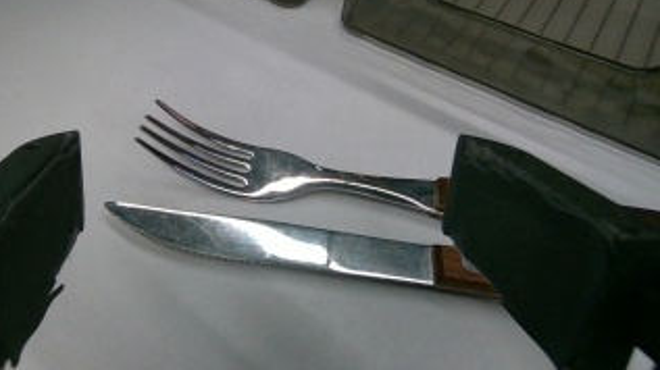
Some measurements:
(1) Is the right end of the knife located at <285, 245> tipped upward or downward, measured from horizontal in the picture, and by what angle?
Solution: 8° down.
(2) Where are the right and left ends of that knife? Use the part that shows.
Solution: <496, 275> and <102, 217>
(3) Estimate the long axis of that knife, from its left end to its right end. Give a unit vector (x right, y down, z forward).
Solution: [0.99, 0.11, 0.07]
